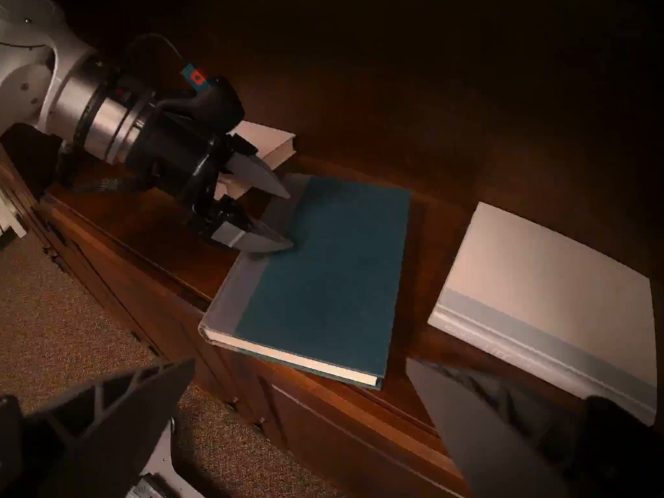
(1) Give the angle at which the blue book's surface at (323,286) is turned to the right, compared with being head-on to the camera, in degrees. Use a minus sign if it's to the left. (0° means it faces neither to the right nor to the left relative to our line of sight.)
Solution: 1
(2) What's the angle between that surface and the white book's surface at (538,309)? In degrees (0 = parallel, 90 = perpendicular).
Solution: 1 degree.
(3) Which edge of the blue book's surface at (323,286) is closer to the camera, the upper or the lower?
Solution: Lower.
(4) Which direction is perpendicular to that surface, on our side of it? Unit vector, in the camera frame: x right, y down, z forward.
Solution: x=0.03, y=-0.70, z=-0.72
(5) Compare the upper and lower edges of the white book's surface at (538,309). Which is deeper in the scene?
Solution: Upper.
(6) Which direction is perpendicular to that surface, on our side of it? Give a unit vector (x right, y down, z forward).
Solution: x=0.04, y=-0.69, z=-0.72
